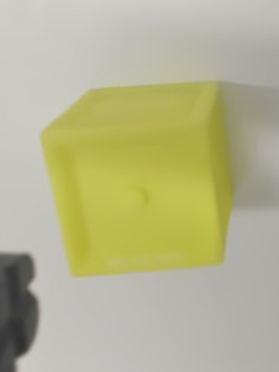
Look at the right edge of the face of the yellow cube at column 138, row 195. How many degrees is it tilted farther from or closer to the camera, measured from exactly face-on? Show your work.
Normal (right, down, forward): [-0.23, 0.36, -0.90]
Result: 14 degrees closer to the camera
